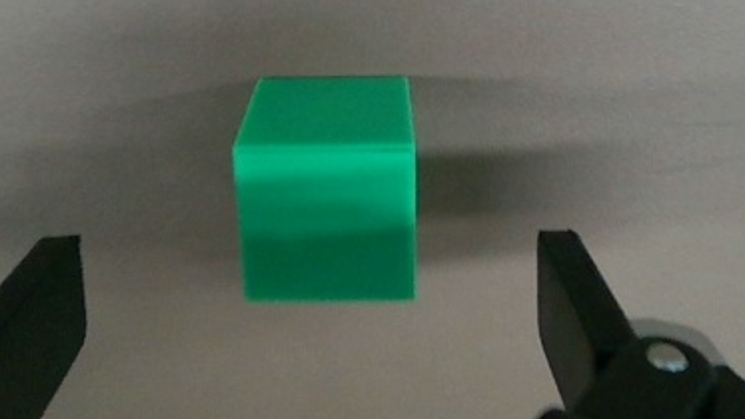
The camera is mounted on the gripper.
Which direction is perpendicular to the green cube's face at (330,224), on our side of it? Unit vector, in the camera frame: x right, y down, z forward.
(-0.02, 0.51, -0.86)

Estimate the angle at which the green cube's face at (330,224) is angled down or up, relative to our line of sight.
Down by 32°

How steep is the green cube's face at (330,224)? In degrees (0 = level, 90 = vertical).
2°

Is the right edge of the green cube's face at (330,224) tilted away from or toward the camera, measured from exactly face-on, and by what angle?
Toward by 5°

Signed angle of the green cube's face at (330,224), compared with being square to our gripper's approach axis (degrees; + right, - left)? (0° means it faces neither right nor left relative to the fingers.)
-2

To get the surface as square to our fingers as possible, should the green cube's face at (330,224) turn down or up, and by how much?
Turn it up by 6°

